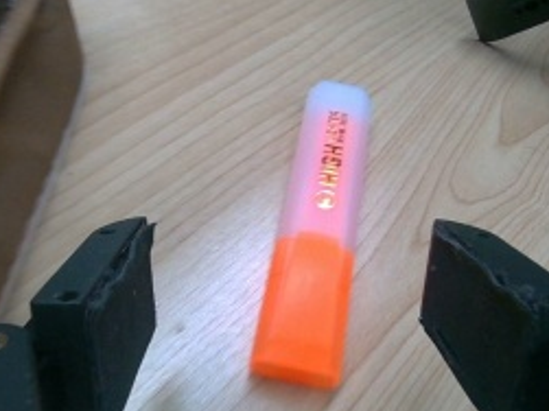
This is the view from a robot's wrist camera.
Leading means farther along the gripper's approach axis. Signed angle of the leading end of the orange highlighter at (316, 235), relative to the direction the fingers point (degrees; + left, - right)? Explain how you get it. Ends: upper (340, 82); lower (292, 382)
Axis, lower to upper (right, down, forward): [0.17, -0.73, 0.66]
Fingers: [-0.03, -0.19, 0.98]
Result: -14
